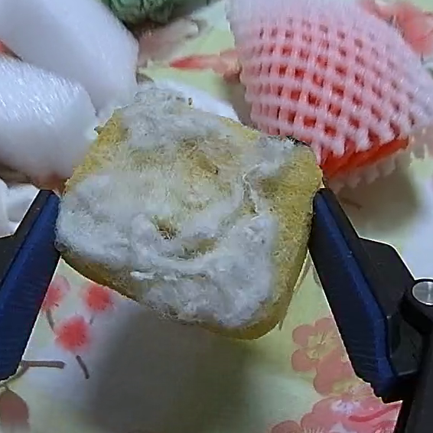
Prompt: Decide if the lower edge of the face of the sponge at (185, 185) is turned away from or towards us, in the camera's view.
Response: Towards

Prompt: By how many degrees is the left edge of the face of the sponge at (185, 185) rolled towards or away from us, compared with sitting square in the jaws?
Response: 6 degrees away

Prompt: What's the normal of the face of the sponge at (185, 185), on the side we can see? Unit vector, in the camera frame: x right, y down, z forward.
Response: (-0.05, -0.44, -0.90)

